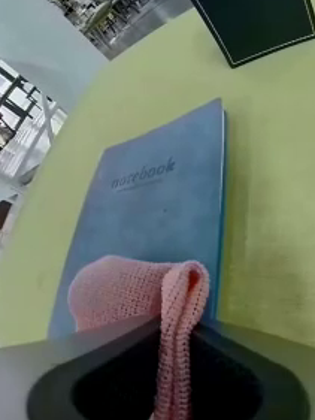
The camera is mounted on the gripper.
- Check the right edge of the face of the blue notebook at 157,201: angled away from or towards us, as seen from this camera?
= Towards.
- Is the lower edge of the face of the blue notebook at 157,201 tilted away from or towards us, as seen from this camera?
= Towards.
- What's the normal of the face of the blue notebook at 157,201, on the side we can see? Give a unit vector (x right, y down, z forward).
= (-0.63, -0.39, -0.67)
